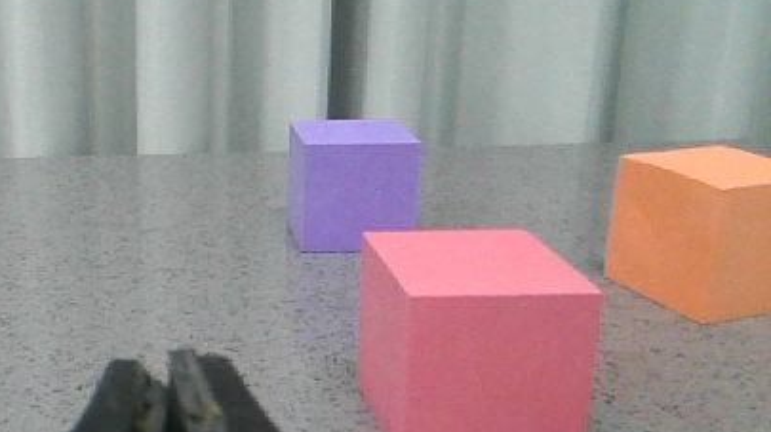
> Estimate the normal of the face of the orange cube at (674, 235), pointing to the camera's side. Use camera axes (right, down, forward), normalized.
(-0.87, 0.12, -0.47)
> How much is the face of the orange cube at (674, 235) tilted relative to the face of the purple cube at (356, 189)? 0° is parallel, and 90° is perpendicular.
75 degrees
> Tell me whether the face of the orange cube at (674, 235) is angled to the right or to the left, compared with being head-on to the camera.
to the left
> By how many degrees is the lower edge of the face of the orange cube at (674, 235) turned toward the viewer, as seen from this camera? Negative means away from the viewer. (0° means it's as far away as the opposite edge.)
-11
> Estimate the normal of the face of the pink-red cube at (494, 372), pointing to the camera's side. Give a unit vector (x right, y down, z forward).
(0.23, 0.32, -0.92)
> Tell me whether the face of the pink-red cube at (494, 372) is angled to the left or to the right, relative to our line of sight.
to the right
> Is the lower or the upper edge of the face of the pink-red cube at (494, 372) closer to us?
the upper edge
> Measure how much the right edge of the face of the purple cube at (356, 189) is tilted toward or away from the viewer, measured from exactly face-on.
13 degrees away from the viewer
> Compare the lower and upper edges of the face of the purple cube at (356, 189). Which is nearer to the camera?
the upper edge
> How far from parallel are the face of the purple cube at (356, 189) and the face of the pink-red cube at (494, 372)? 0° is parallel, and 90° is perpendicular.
1 degree
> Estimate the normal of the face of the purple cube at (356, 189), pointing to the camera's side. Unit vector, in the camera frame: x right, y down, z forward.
(0.25, 0.31, -0.92)
